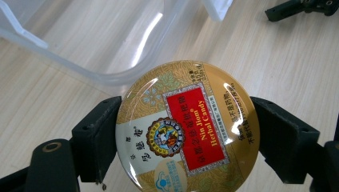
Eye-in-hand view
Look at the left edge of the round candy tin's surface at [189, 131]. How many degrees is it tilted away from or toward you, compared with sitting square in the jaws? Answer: 2° toward
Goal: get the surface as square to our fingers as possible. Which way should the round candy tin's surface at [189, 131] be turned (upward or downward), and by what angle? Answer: Turn it 24° down
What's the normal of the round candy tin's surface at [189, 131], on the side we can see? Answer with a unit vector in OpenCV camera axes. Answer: (0.03, -0.12, -0.99)
